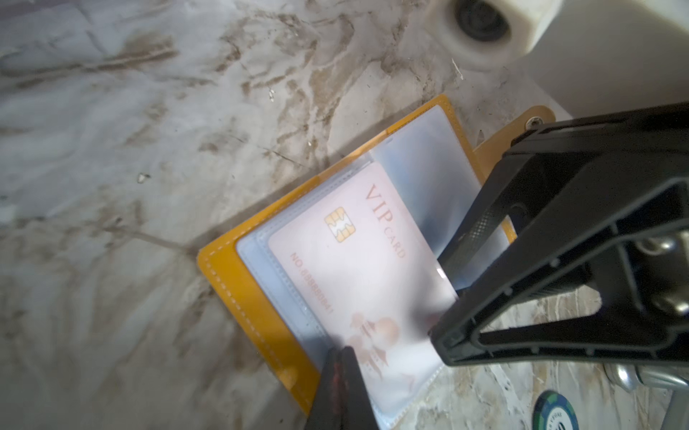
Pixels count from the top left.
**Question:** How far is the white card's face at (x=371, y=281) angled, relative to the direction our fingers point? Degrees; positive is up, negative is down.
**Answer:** 30

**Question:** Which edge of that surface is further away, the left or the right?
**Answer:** right

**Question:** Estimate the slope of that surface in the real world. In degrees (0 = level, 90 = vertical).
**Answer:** 13 degrees

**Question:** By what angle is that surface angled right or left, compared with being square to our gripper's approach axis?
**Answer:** 15 degrees right

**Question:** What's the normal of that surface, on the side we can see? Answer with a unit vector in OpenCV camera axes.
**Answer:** [0.26, -0.10, -0.96]

